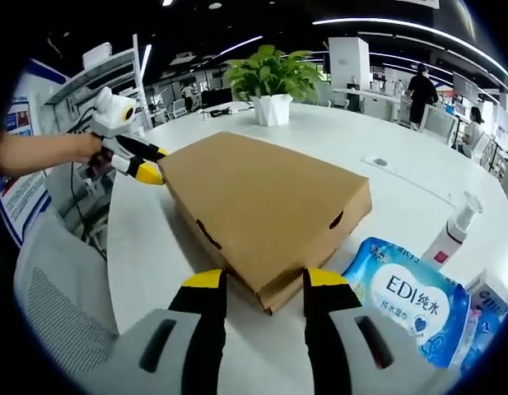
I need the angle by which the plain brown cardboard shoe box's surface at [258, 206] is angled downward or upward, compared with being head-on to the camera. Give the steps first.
Normal (right, down, forward): x=-0.17, y=-0.76, z=-0.63
Result: 47 degrees up.
